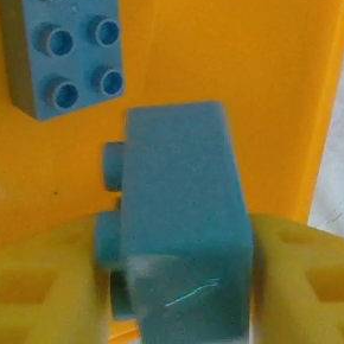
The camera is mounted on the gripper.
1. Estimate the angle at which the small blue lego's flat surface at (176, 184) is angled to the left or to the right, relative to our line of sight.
3 degrees to the left
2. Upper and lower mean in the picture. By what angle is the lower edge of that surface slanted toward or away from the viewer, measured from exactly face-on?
42 degrees toward the viewer
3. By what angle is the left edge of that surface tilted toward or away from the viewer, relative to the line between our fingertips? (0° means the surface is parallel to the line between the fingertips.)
1 degree away from the viewer
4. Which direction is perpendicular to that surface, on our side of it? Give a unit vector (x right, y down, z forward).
[-0.04, -0.69, -0.72]
